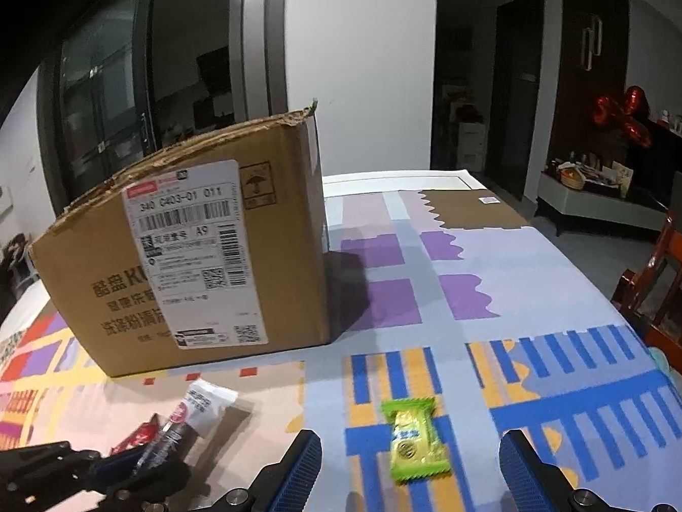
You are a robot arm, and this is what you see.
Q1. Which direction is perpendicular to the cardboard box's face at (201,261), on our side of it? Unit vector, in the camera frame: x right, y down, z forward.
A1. [0.03, 0.51, -0.86]

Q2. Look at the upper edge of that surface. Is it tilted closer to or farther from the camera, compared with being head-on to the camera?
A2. closer

